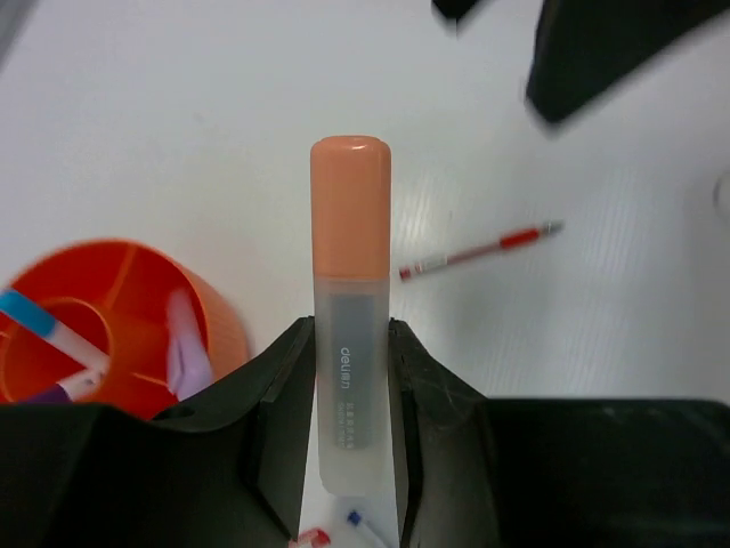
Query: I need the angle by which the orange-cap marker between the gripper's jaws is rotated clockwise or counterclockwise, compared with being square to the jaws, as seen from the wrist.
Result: 0 degrees
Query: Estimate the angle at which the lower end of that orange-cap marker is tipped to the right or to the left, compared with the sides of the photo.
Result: right by 1 degree
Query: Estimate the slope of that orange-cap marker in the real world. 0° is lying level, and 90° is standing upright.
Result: 25 degrees
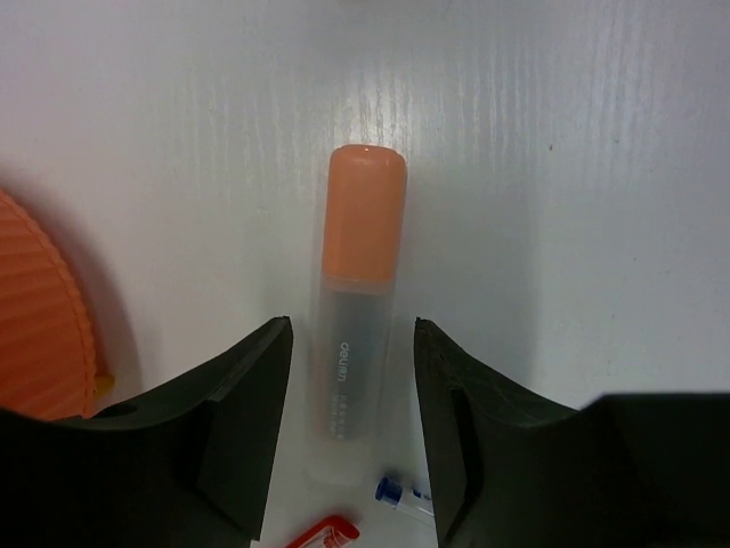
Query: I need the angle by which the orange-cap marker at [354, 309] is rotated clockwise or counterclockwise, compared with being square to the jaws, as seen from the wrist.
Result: CW by 7 degrees
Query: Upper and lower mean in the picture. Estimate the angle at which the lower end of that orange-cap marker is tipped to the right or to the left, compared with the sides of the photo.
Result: left by 5 degrees
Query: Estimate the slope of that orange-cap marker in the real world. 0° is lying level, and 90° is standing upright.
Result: 7 degrees
